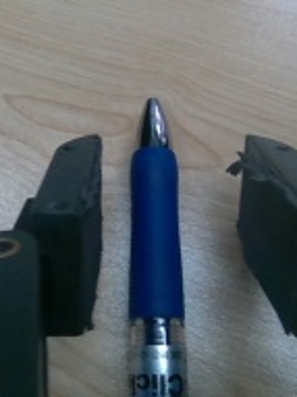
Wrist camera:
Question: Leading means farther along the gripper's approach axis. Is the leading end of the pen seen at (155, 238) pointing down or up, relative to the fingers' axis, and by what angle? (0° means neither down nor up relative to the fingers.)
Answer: 44° up

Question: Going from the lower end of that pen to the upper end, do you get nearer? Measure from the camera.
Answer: no

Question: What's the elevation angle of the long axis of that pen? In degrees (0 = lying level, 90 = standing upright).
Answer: 1°

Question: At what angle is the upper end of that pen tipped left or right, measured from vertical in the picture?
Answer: 0°

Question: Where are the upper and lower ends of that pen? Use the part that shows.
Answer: (155, 98) and (154, 396)

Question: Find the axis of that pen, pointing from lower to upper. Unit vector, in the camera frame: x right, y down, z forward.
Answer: (0.01, -0.93, 0.37)

